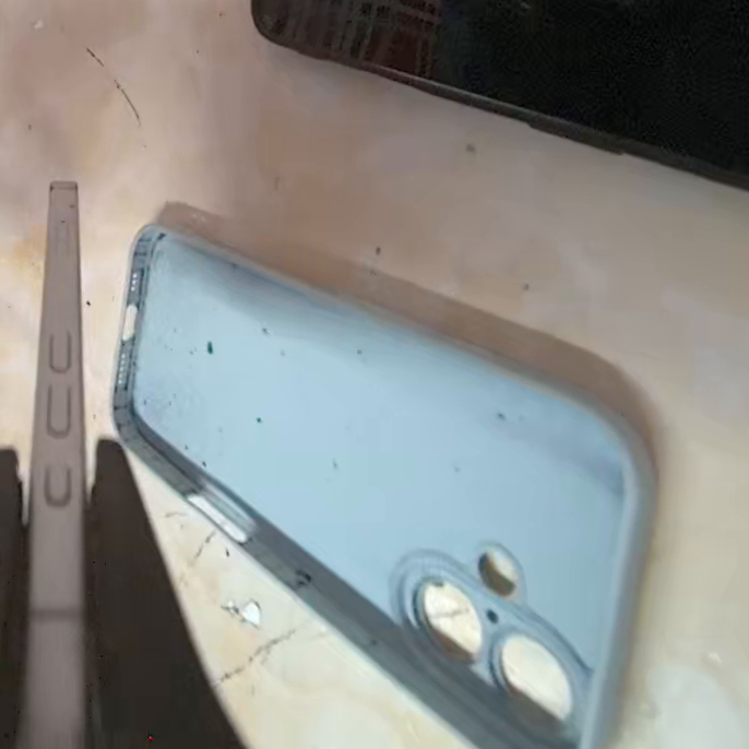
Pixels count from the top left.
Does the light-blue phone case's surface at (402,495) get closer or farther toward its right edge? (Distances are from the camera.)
closer
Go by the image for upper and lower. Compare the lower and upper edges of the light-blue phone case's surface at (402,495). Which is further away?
the lower edge
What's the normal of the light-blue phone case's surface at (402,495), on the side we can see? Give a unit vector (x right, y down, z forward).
[-0.55, 0.14, -0.83]
